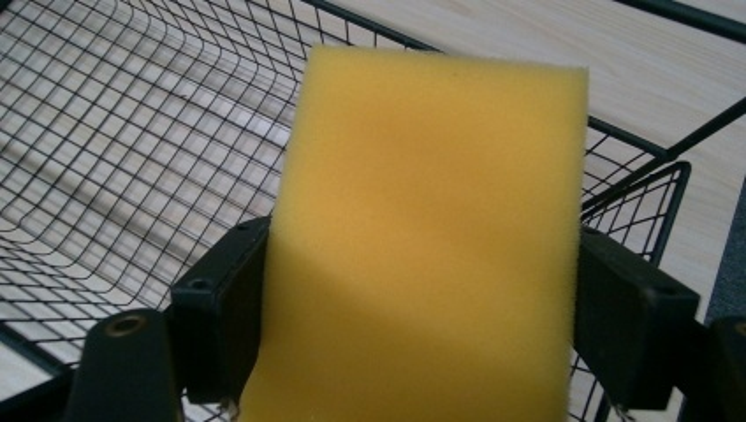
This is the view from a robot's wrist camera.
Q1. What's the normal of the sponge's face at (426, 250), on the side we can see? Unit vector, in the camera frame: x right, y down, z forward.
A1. x=-0.07, y=-0.13, z=-0.99

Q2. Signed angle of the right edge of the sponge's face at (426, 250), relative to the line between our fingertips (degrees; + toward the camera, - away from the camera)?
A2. 5

